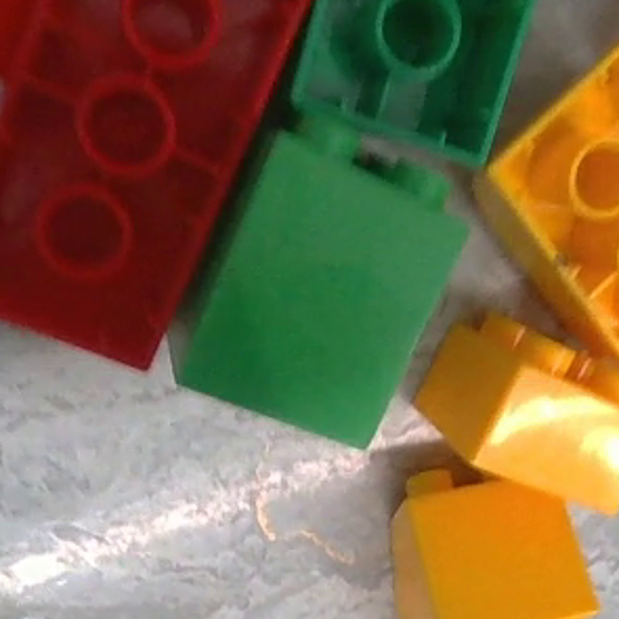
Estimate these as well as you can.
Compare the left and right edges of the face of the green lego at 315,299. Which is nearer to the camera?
left
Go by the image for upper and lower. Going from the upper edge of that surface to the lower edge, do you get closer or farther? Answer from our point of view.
farther
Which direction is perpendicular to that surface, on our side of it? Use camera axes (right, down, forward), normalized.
[0.19, 0.21, -0.96]
